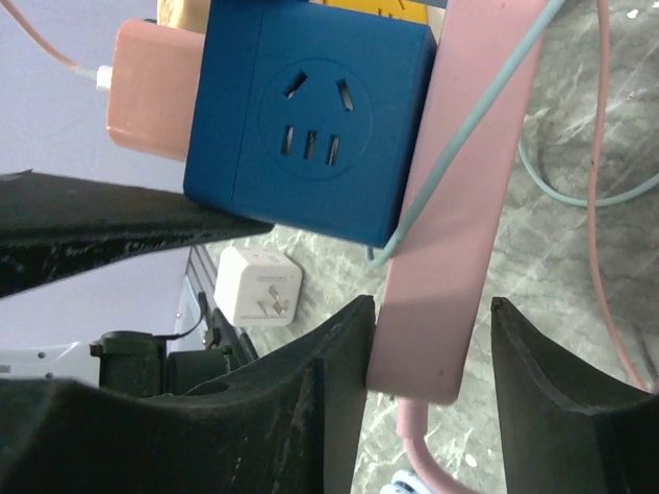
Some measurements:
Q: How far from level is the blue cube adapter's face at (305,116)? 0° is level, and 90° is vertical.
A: 45 degrees
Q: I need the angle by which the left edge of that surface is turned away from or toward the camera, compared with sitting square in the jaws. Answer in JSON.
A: {"direction": "away", "degrees": 3}
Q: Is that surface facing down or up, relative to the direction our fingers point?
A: up
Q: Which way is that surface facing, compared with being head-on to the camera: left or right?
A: left
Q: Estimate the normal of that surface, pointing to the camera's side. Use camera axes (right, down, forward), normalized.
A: (-0.32, 0.11, -0.94)
